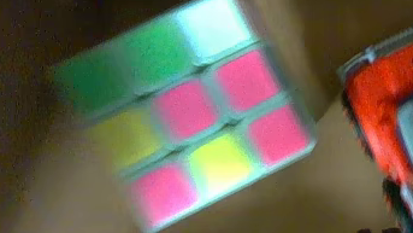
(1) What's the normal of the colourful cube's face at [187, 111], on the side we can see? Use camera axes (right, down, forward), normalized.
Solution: x=-0.23, y=0.11, z=-0.97
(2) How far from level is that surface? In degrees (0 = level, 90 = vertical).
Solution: 2°
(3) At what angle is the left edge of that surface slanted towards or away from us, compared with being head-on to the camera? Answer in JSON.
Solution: {"direction": "away", "degrees": 16}
